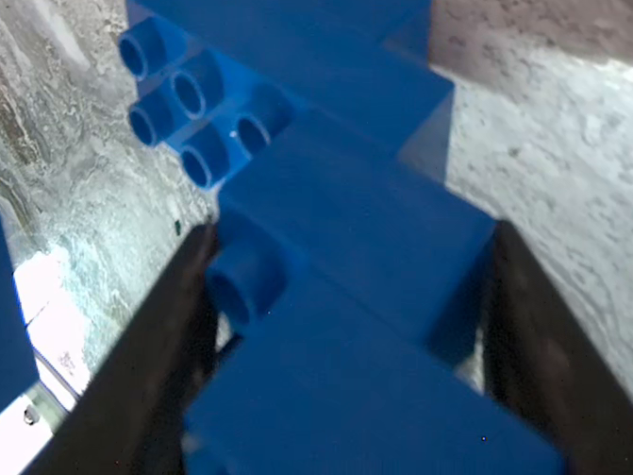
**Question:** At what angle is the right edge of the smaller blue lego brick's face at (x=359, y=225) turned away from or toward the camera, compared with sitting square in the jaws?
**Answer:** Away by 2°

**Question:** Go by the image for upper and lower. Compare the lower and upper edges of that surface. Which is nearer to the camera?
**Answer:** Lower

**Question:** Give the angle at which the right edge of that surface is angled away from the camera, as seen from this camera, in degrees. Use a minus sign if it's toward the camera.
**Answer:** 5

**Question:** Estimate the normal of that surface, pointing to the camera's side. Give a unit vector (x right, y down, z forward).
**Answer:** [0.02, -0.55, -0.83]

